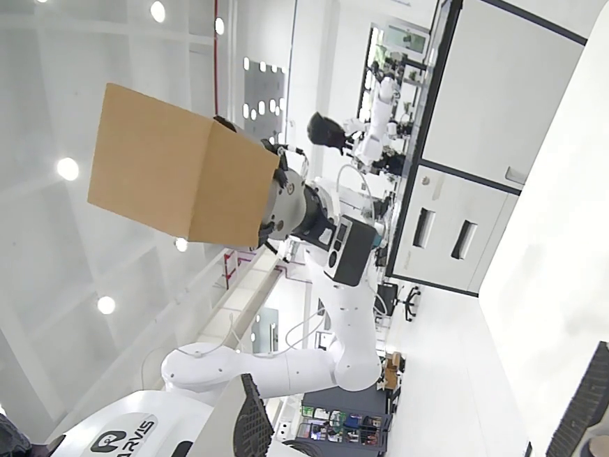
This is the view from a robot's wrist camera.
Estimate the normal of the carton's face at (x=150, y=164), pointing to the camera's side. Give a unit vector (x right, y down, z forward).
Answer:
x=-0.35, y=-0.01, z=-0.94
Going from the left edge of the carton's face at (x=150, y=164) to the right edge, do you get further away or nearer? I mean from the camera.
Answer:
Nearer.
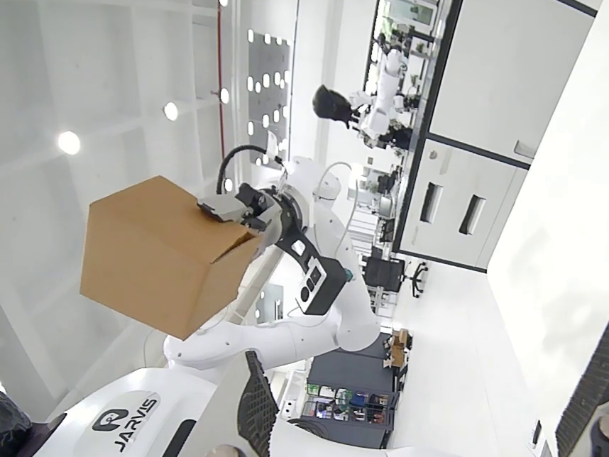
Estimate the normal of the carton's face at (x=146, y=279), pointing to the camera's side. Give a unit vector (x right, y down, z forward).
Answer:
x=-0.27, y=0.33, z=-0.90
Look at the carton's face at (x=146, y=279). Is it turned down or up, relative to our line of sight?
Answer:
Down.
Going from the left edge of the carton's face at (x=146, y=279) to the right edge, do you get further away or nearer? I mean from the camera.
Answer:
Nearer.
